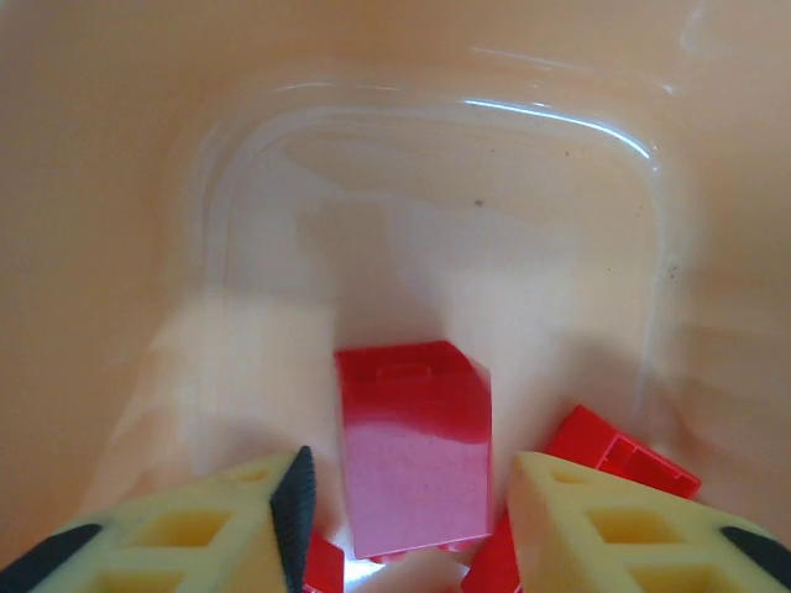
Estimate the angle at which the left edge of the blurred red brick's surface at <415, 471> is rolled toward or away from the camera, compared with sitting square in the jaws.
toward by 8 degrees
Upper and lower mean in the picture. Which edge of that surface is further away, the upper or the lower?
lower
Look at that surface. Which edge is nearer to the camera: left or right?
left
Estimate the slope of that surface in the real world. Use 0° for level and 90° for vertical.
3 degrees
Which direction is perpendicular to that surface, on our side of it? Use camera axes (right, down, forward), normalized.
x=0.11, y=0.23, z=-0.97
